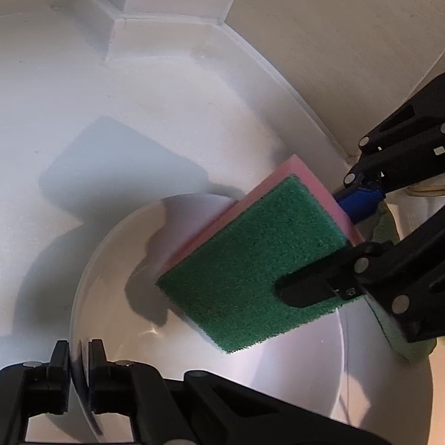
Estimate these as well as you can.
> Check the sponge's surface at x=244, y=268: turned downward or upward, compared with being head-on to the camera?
Downward
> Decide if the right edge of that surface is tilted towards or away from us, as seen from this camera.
Towards us
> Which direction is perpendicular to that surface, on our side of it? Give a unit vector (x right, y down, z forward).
[-0.29, 0.40, -0.87]
